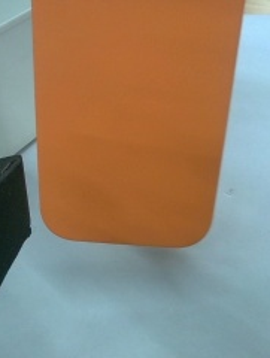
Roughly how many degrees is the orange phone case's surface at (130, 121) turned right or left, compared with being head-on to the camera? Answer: 5 degrees left
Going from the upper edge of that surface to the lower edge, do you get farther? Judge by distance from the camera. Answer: Yes
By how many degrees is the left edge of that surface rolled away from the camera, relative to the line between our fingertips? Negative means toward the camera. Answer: 4
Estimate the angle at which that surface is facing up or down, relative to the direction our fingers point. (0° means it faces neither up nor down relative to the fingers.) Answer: 2 degrees down
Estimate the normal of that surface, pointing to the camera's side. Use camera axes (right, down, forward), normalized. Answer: x=-0.07, y=0.34, z=-0.94
